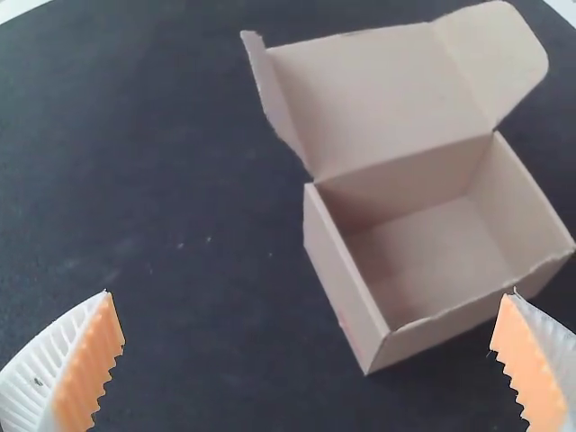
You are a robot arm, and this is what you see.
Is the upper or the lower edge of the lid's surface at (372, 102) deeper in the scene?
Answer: The upper edge.
